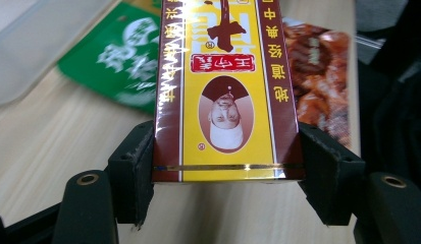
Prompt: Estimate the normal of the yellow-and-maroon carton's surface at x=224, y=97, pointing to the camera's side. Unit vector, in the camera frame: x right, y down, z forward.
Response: (0.03, -0.32, -0.95)

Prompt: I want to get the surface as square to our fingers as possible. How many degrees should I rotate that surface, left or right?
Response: 0°

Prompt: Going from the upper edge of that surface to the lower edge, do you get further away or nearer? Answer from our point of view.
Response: nearer

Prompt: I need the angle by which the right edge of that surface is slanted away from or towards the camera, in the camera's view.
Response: away by 5°

